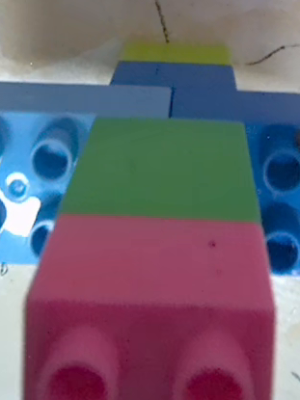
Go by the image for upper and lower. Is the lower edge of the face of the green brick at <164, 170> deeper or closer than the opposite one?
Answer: Closer
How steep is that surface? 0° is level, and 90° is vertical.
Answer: 89°
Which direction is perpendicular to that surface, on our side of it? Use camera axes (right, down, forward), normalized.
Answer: (0.04, -0.89, -0.46)
